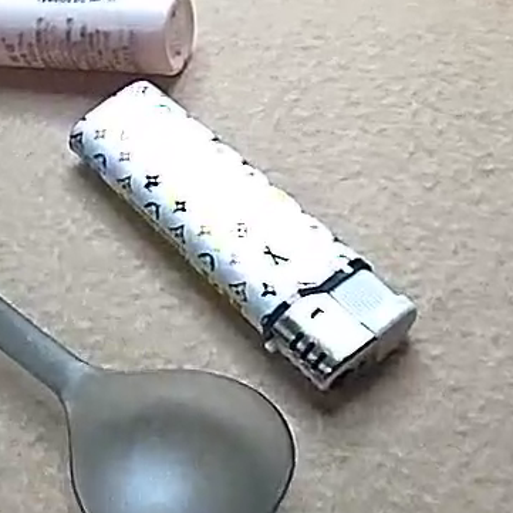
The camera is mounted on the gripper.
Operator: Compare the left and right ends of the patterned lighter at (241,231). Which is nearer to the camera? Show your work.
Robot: Ends: right (385,364); left (96,101)
Axis, left to right (right, down, forward): (0.65, 0.60, -0.46)
Result: Right
